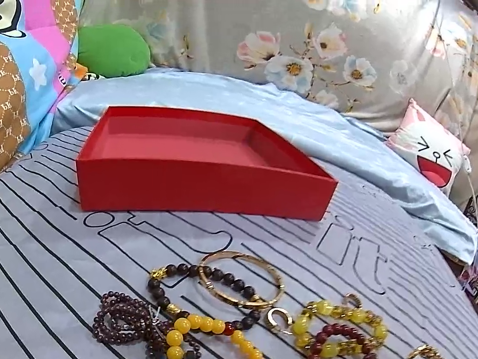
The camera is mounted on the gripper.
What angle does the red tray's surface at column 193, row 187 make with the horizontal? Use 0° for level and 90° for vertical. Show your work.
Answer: Normal (right, down, forward): x=0.28, y=0.48, z=-0.83
Up: x=0.24, y=-0.89, z=-0.40
Result: 88 degrees
